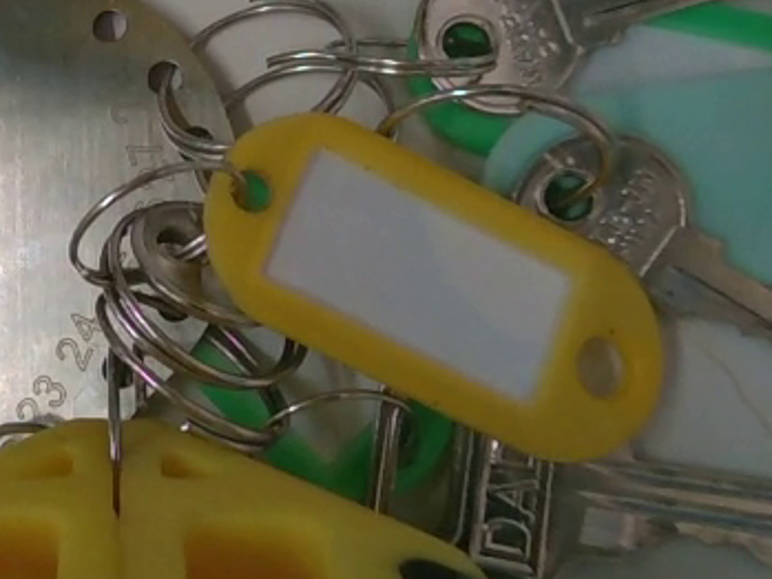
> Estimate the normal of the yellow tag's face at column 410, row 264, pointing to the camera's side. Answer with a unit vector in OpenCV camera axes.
x=0.27, y=-0.05, z=-0.96
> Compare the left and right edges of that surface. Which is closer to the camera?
the left edge
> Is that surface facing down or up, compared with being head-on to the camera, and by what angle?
5° up
